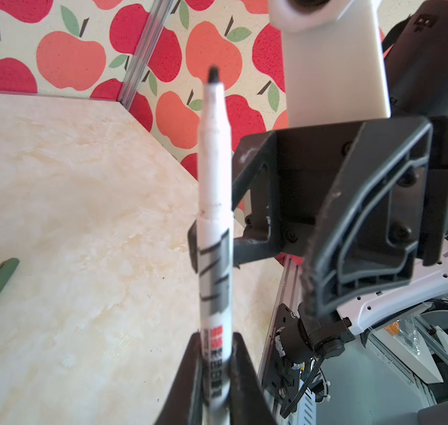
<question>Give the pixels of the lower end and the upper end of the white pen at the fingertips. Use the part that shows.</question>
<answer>x=216, y=424 and x=214, y=66</answer>
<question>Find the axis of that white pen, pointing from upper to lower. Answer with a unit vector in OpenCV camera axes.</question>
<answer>(0.00, 0.95, 0.30)</answer>
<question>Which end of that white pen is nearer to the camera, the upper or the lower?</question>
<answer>upper</answer>
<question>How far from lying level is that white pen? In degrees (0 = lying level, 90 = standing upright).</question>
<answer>51°</answer>
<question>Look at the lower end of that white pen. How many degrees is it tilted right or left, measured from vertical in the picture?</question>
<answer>0°</answer>
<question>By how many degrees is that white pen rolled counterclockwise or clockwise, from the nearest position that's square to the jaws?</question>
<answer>0°</answer>
